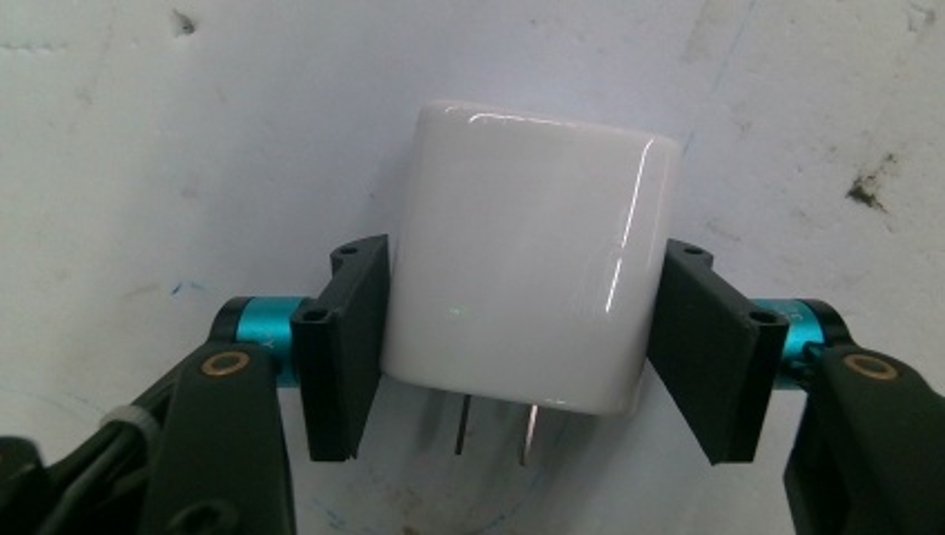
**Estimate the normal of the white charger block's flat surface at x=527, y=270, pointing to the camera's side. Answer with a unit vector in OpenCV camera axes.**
x=-0.03, y=0.05, z=-1.00

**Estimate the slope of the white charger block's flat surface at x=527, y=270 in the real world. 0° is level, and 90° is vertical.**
2°

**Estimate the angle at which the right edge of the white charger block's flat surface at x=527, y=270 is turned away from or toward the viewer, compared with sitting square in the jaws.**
Toward the viewer by 1°

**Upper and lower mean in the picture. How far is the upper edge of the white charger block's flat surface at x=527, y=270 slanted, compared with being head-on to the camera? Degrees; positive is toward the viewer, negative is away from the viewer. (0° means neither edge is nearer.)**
3

